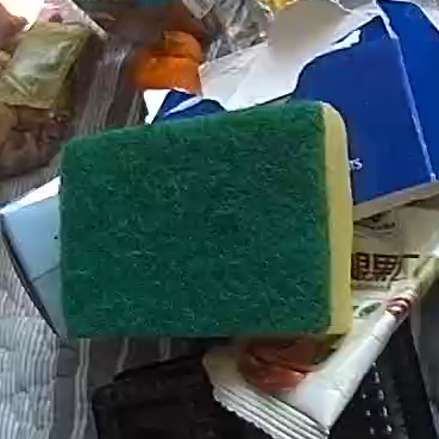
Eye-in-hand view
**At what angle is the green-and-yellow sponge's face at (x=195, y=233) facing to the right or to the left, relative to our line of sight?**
31° left

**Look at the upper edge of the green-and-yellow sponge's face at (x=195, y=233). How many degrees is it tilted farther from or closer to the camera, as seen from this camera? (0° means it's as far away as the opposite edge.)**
4° farther

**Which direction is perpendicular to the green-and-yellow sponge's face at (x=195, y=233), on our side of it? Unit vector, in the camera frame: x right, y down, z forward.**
x=-0.49, y=-0.09, z=-0.87

